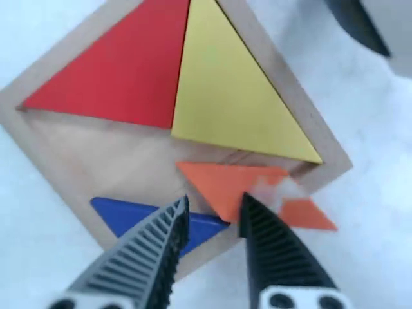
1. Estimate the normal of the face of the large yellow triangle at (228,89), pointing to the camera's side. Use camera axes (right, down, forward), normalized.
x=-0.04, y=0.15, z=-0.99
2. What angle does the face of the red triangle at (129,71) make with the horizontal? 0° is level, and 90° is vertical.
1 degree
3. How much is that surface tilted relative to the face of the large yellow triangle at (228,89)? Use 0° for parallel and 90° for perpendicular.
0 degrees
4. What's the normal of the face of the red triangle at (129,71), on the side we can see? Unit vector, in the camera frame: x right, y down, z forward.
x=-0.03, y=0.16, z=-0.99
